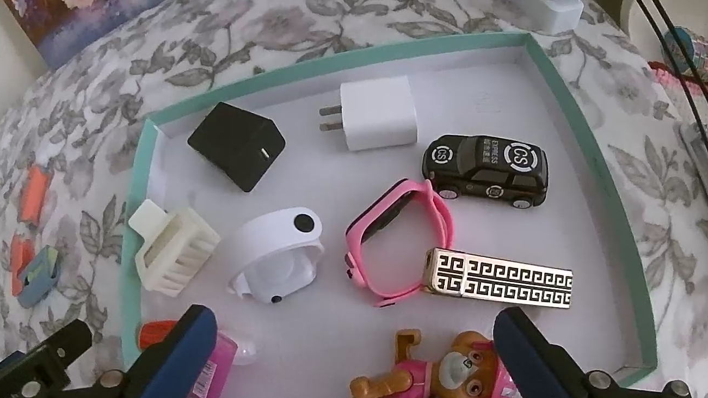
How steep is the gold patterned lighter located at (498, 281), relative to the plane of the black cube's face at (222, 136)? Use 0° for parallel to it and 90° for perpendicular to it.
16 degrees

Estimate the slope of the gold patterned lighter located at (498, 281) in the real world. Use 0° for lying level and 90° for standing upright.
12 degrees

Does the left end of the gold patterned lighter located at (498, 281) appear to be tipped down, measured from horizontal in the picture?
nope

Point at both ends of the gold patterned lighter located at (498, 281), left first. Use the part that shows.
(424, 267) and (572, 293)

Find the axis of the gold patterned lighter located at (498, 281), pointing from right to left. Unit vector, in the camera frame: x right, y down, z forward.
x=-0.98, y=-0.21, z=0.02

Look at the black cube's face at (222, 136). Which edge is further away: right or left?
left

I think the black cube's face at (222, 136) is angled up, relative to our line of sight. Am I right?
yep

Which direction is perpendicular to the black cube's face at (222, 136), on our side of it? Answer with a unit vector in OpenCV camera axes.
x=-0.21, y=-0.42, z=-0.88

